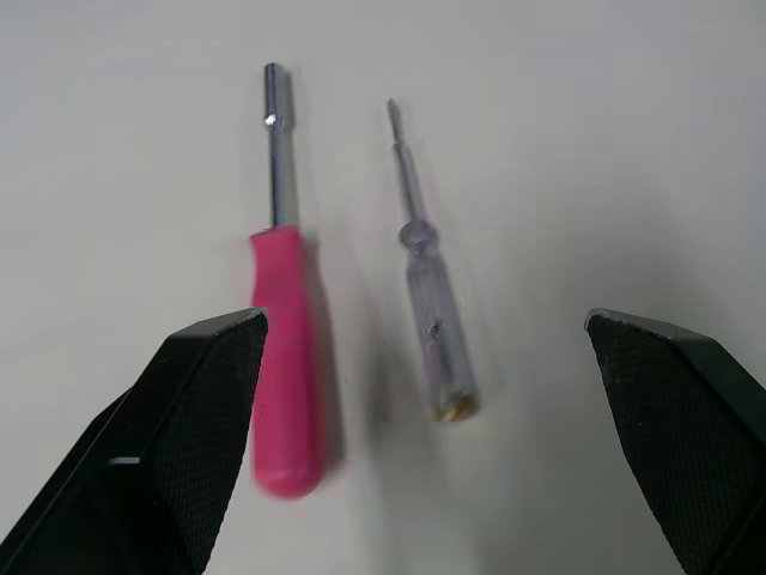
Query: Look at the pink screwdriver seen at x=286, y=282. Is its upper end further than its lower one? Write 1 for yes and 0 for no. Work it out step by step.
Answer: Ends: upper x=273, y=63; lower x=301, y=497
Axis, lower to upper (right, down, forward): [-0.15, -0.86, 0.49]
Result: 1
